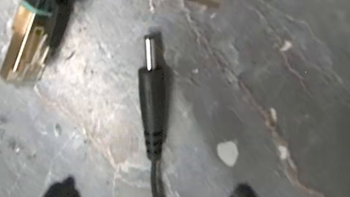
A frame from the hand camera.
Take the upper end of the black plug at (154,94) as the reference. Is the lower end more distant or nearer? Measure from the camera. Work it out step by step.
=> Ends: lower (154,162); upper (153,32)
Axis, upper to lower (right, down, forward): x=0.01, y=0.96, z=0.29
Result: More distant
